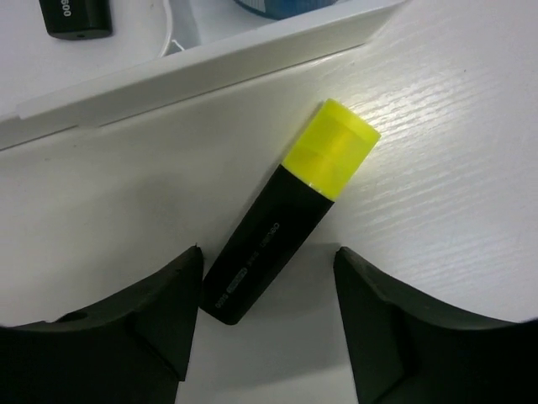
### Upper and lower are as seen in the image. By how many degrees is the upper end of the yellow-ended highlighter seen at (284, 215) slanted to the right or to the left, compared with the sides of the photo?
To the right by 36°.

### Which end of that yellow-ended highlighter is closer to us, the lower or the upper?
The upper end.

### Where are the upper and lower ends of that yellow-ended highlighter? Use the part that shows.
(356, 115) and (212, 316)

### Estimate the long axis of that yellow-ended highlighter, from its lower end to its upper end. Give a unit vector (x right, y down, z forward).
x=0.56, y=-0.81, z=-0.19

